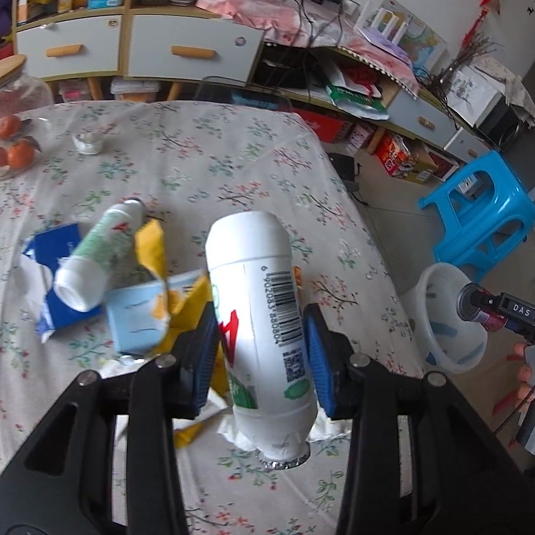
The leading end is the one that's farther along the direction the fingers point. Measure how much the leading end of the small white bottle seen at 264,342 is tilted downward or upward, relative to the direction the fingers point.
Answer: Upward by 60°
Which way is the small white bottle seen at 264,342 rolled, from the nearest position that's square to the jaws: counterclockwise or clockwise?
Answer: Counterclockwise
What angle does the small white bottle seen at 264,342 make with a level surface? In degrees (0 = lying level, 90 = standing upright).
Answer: 14°
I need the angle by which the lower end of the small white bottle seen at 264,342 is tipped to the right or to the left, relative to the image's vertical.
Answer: To the right by 10°
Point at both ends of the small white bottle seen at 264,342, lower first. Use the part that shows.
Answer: 287,468 and 242,212
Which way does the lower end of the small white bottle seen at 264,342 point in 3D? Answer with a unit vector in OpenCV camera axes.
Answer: [0.17, 0.97, -0.15]
